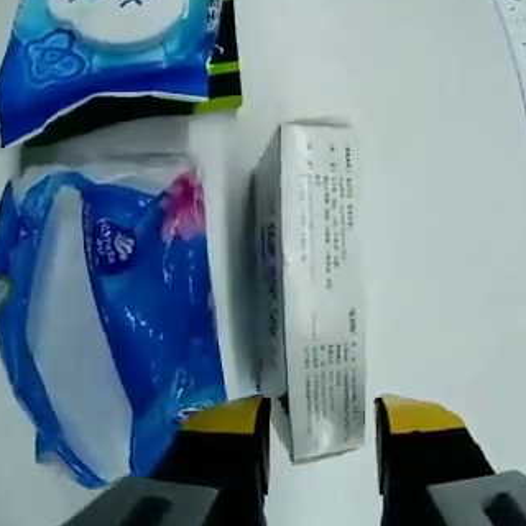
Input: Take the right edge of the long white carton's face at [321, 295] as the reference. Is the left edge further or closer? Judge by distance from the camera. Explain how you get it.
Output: Normal (right, down, forward): (0.14, 0.01, -0.99)
Result: closer
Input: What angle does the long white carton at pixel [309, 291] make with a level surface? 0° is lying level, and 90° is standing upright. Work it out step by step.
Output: Ends: upper [294, 120]; lower [326, 460]
Axis, lower to upper (right, down, forward): (-0.08, -1.00, 0.04)
Up: (0.13, 0.03, -0.99)
Result: 4 deg
